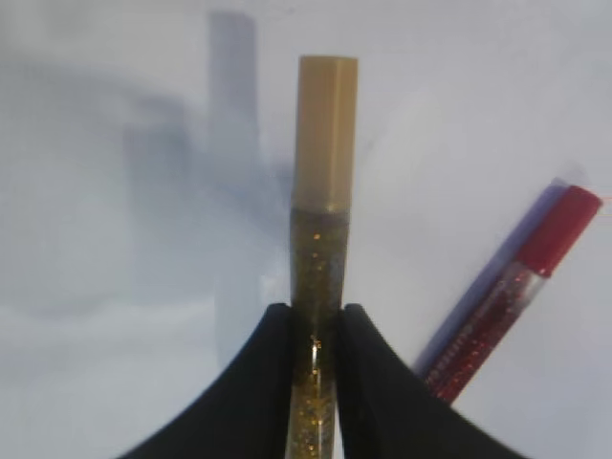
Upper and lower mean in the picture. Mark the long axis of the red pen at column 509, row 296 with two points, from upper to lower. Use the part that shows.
column 589, row 193 and column 433, row 394
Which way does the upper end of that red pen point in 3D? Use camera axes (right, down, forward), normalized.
(0.53, -0.82, -0.23)
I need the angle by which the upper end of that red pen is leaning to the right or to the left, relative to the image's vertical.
38 deg right
